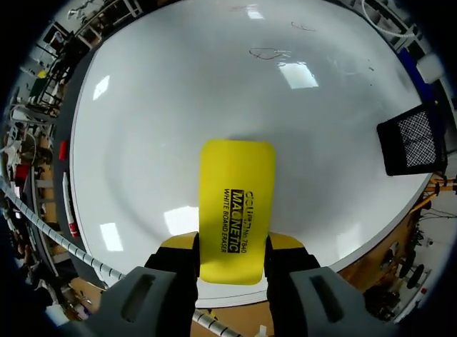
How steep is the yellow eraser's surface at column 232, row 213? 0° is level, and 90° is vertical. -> 4 deg.
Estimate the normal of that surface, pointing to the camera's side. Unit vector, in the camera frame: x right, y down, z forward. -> [-0.01, -0.07, -1.00]
